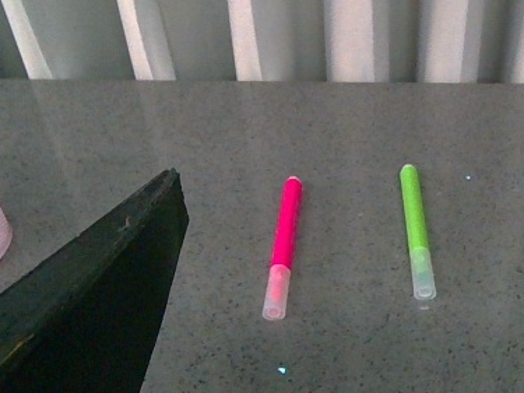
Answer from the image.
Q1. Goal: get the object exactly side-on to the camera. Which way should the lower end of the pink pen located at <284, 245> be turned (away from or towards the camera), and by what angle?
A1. Turn it away from the camera by 41°

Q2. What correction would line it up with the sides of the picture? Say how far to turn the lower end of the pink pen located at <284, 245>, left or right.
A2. Turn it right by 9°

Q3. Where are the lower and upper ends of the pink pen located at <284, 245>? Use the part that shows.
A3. <272, 320> and <295, 176>

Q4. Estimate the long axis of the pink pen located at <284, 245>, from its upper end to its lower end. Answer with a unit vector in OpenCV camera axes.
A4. x=-0.14, y=0.69, z=-0.71

